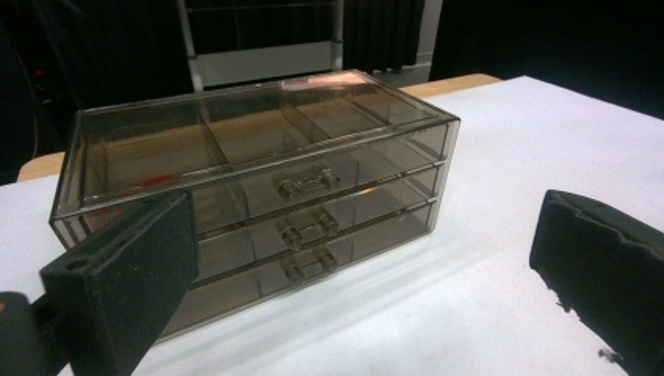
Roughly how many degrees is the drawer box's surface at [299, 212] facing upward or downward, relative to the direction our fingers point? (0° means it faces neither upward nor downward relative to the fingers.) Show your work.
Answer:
Normal (right, down, forward): [0.48, 0.46, -0.75]
Fingers: [0.00, -0.30, 0.95]
Result: Down by 14 degrees.
